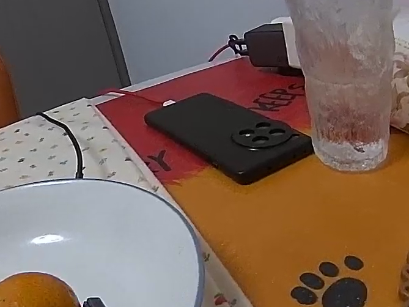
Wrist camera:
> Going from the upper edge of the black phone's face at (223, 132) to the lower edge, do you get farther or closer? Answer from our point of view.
Closer
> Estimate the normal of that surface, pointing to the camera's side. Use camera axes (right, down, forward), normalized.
[-0.16, -0.87, -0.46]
